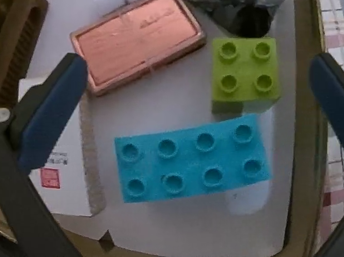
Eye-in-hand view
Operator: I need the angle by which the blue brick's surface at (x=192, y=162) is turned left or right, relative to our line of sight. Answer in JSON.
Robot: {"direction": "left", "degrees": 3}
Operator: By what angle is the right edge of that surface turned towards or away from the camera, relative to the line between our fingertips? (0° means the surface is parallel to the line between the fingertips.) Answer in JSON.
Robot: {"direction": "towards", "degrees": 3}
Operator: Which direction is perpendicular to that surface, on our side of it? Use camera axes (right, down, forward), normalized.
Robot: (-0.12, -0.07, -0.99)
